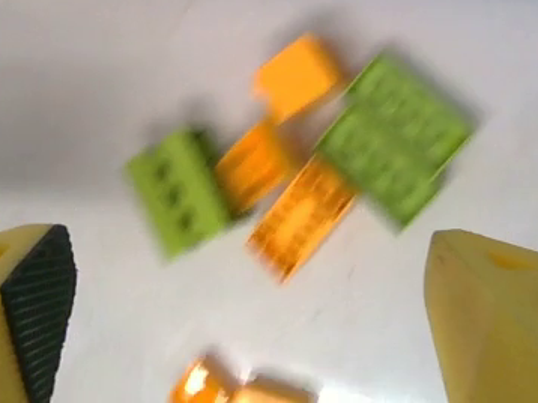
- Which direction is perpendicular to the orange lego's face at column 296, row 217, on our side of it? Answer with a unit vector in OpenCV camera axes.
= [-0.38, 0.16, -0.91]
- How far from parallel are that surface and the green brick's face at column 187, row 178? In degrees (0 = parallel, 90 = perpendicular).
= 4 deg
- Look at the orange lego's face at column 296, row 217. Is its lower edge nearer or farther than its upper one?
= Farther
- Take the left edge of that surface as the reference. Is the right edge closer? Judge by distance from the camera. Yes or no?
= Yes
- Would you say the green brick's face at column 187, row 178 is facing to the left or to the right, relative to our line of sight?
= Left
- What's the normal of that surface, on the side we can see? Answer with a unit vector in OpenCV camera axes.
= [-0.41, 0.12, -0.90]
